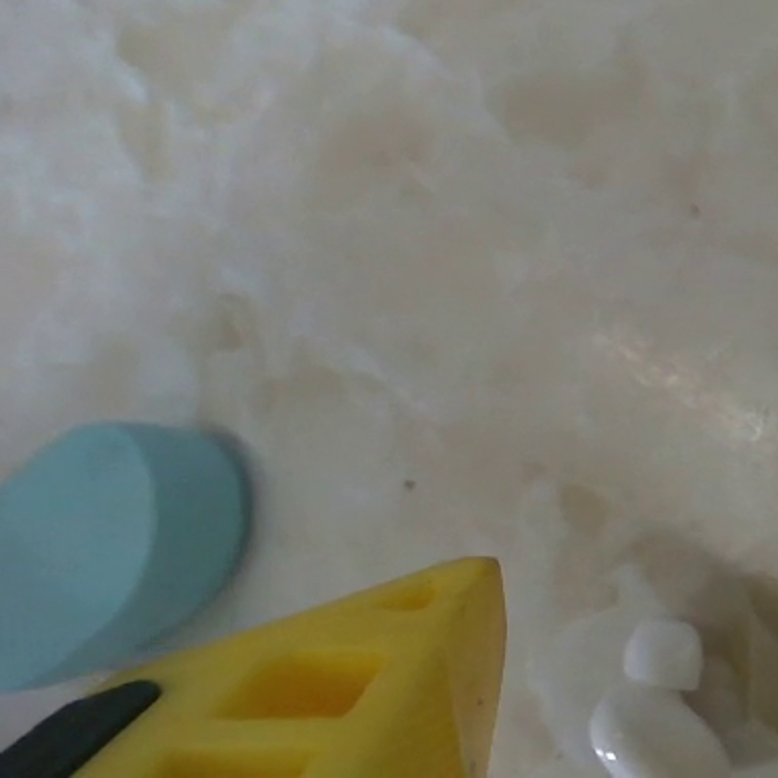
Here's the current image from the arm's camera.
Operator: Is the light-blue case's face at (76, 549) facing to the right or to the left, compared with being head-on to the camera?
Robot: left
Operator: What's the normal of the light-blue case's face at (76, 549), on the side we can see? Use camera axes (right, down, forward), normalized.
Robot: (-0.59, -0.10, -0.80)
